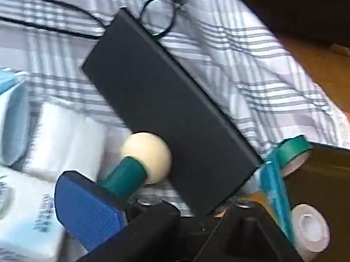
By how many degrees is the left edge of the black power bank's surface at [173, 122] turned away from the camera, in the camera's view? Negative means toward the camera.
26
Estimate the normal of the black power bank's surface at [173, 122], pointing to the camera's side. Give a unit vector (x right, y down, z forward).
x=-0.44, y=0.12, z=-0.89
